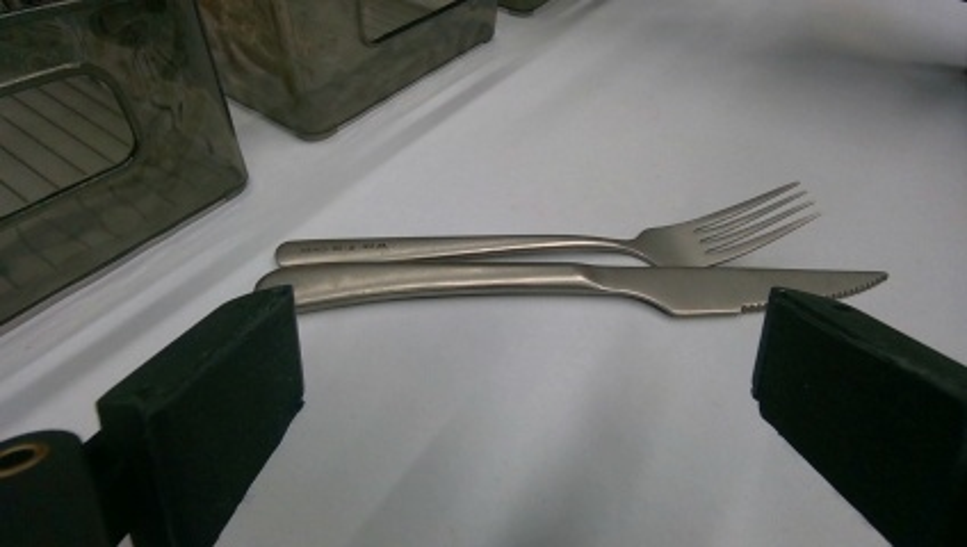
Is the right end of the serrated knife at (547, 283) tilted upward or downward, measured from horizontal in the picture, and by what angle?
1° down
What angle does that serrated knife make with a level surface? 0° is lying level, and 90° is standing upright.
0°
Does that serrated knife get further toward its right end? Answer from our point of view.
yep
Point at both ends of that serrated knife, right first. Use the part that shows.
(886, 290) and (256, 277)
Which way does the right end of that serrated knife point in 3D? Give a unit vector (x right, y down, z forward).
x=1.00, y=0.02, z=0.09
